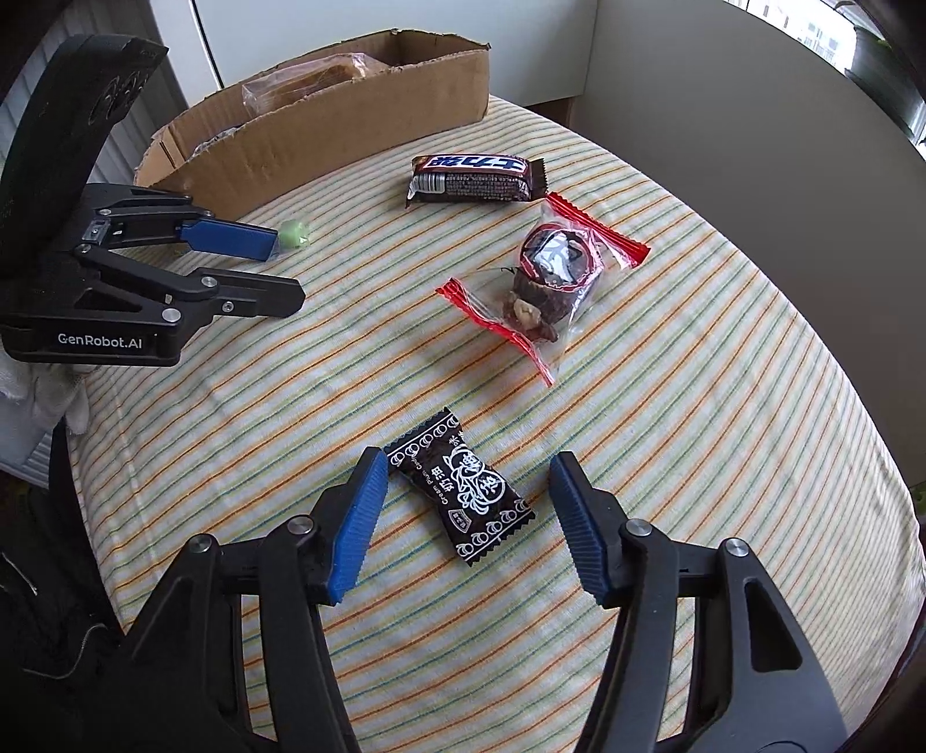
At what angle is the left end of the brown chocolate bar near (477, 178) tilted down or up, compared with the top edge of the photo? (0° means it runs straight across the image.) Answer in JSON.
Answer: {"direction": "none", "degrees": 0}
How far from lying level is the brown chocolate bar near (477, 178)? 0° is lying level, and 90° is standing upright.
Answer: 0 deg
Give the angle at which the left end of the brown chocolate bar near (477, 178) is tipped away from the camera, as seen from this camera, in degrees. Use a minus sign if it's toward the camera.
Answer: -3
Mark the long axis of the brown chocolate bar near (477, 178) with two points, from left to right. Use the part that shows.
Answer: (405, 180) and (548, 181)
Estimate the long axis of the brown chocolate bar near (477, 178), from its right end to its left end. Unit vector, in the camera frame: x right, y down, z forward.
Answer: [-1.00, 0.01, 0.00]
